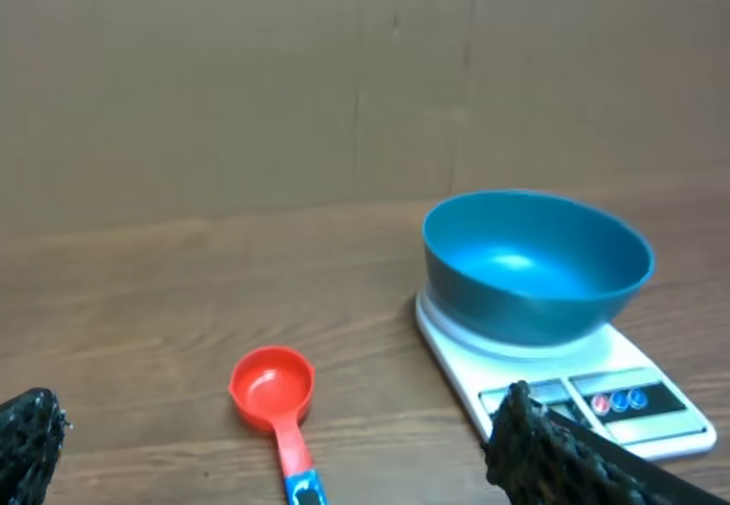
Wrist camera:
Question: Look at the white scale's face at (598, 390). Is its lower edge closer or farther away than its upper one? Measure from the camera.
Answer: Closer.

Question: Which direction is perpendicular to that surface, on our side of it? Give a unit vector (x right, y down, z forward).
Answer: (0.07, -0.78, -0.63)

